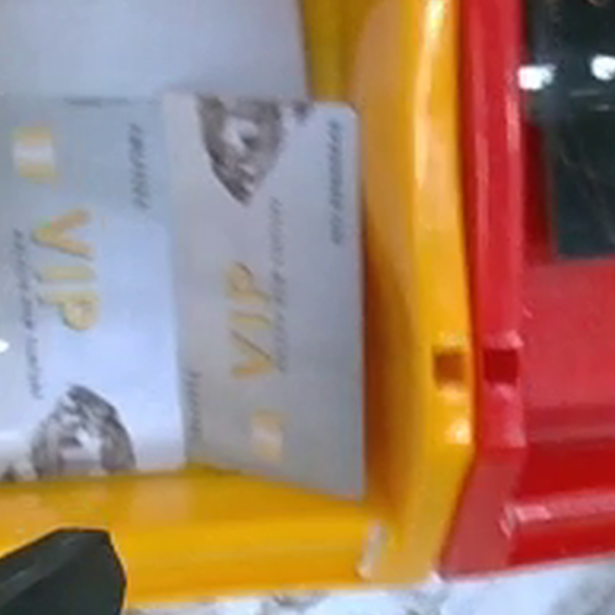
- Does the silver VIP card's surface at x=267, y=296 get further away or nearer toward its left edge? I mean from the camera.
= Further away.
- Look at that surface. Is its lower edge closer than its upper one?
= No.
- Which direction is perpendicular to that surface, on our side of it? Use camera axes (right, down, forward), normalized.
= x=-0.60, y=0.19, z=-0.78
